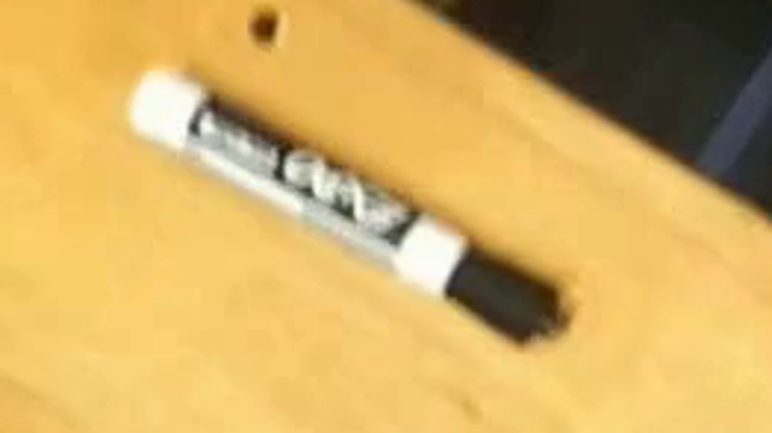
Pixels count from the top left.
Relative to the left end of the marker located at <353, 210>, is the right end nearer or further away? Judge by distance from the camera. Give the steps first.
Ends: right <562, 326>; left <134, 89>
Axis, left to right (right, down, forward): [0.83, 0.46, -0.30]
Result: nearer
